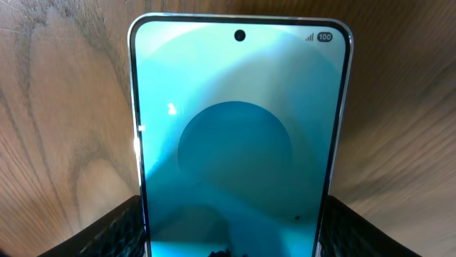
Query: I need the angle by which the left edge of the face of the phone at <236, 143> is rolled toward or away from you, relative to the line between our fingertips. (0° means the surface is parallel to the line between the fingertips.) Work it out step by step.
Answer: Normal (right, down, forward): x=-0.03, y=0.27, z=-0.96
Line between the fingertips: x=1.00, y=0.01, z=-0.01
Result: 1 degree away
